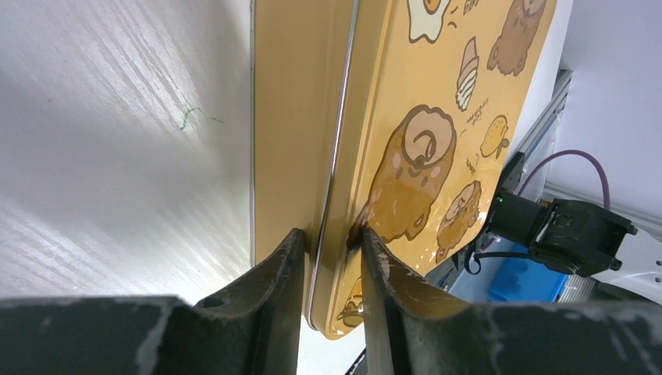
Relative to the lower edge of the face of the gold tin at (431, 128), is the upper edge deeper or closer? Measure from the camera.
closer
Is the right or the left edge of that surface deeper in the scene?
the right edge
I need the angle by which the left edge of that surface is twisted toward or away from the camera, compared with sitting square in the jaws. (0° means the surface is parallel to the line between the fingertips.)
46° toward the camera
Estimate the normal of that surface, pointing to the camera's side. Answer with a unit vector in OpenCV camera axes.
(0.71, 0.37, -0.60)
